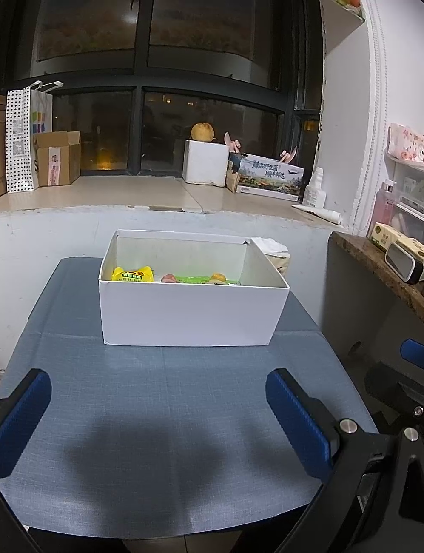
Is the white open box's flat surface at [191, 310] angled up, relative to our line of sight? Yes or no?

no

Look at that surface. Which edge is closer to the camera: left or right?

left

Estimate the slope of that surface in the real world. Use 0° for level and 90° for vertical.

89 deg

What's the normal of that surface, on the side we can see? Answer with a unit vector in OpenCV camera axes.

x=0.20, y=0.52, z=-0.83

